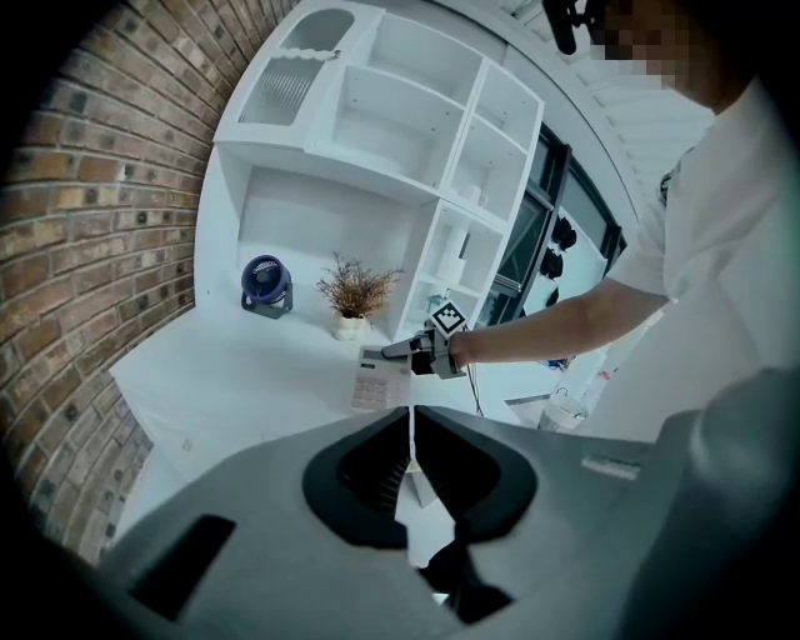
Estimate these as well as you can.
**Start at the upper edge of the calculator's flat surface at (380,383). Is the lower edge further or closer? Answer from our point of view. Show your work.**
Normal (right, down, forward): (0.11, -0.63, -0.77)
Result: Closer.

